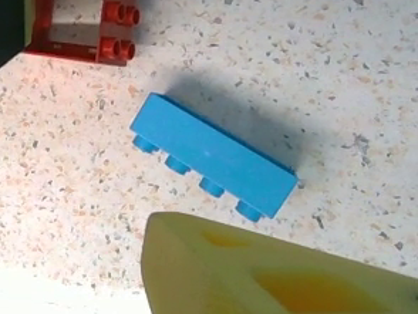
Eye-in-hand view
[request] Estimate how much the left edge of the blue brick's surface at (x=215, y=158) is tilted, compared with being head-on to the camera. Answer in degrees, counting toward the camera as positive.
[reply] -5
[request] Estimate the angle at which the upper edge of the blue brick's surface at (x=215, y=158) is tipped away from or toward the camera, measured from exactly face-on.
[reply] toward by 4 degrees
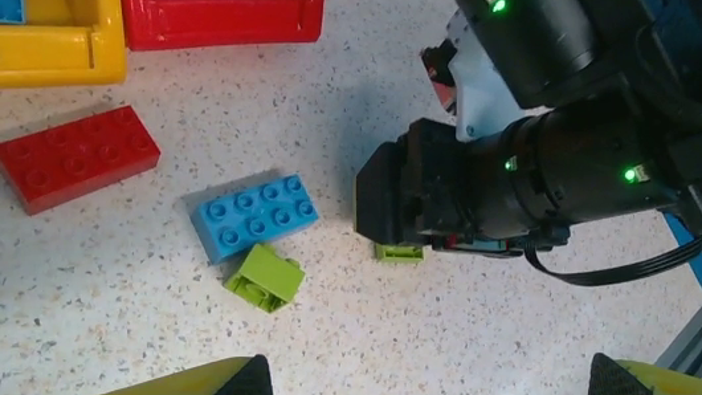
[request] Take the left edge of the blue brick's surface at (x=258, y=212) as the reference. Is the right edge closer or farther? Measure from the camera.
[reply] farther
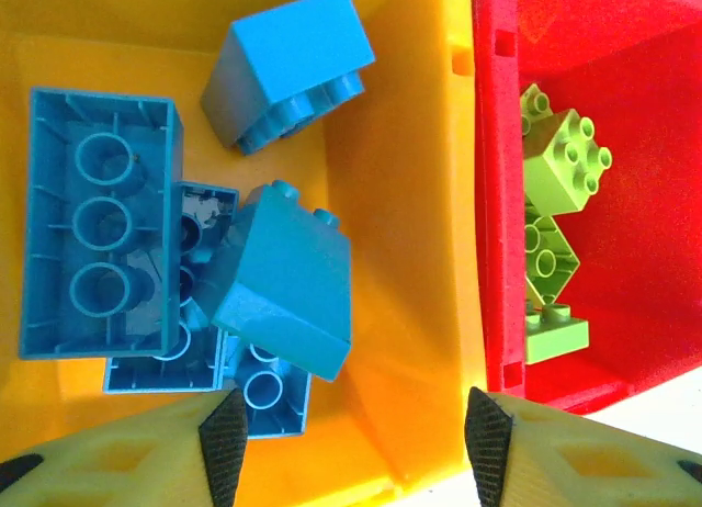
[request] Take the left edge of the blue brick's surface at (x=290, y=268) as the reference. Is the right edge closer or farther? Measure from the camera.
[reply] farther
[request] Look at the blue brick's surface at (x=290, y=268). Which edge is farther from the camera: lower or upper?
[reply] upper
